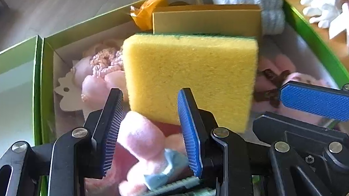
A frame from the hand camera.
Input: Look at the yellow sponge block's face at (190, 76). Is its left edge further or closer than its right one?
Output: Further
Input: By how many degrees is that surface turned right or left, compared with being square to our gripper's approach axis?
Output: Left by 23°
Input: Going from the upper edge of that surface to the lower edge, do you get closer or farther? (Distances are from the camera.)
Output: Farther
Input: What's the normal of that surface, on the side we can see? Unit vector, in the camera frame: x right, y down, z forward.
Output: x=-0.29, y=0.47, z=-0.84
